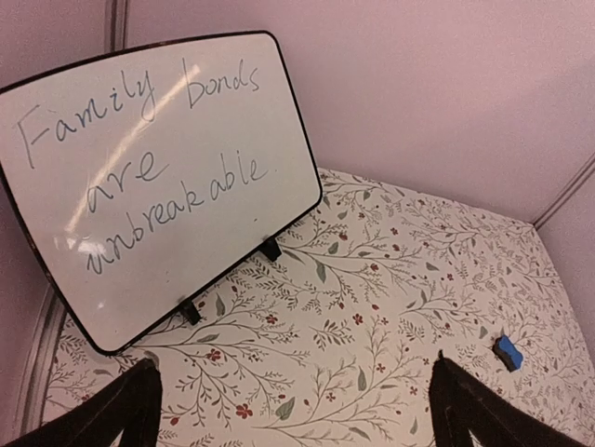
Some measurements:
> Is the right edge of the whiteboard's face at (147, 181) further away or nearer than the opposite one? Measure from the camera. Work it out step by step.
Normal (right, down, forward): (0.74, 0.05, -0.67)
Result: Further away
